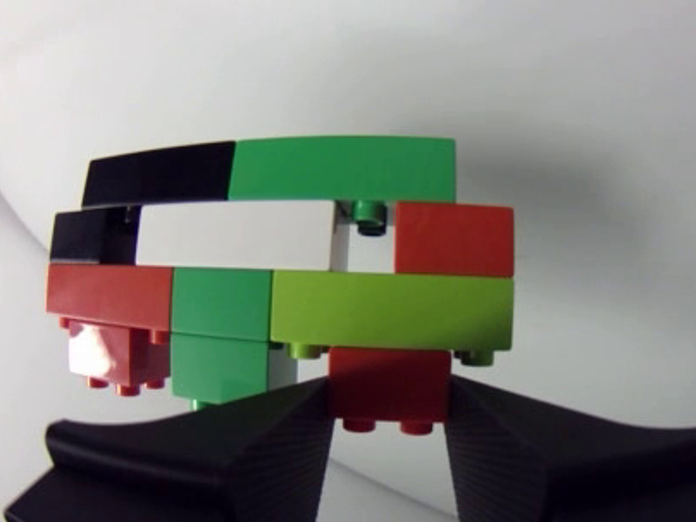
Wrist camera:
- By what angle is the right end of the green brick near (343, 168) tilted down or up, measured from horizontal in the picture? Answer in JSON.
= {"direction": "down", "degrees": 1}
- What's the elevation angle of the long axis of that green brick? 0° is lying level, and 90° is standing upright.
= 16 degrees
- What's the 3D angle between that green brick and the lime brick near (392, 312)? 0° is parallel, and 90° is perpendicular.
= 1 degree
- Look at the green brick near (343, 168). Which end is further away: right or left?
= left
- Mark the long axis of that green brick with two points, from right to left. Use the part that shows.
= (456, 174) and (229, 169)
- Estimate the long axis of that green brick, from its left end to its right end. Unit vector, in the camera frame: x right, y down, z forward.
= [0.99, 0.05, -0.13]
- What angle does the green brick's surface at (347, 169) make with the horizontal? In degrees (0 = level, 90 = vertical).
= 52 degrees
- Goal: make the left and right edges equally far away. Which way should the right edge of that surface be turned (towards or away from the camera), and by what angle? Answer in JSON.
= {"turn": "away", "degrees": 8}
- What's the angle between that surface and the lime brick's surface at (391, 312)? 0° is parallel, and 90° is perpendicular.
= 3 degrees
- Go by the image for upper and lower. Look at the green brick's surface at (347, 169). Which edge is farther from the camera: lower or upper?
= upper
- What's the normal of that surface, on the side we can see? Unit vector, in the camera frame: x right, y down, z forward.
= [-0.13, -0.11, -0.99]
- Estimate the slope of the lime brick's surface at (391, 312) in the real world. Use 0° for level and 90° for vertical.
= 55 degrees
